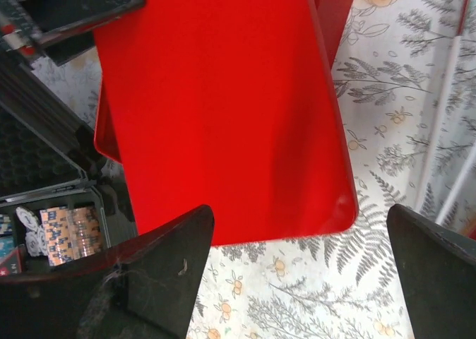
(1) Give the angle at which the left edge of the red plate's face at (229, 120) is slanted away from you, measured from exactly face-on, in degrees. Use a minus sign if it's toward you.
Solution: 37
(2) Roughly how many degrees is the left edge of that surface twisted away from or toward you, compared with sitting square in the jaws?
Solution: 23 deg away from me
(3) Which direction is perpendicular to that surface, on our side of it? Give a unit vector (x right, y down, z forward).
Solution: (-0.58, 0.16, -0.80)
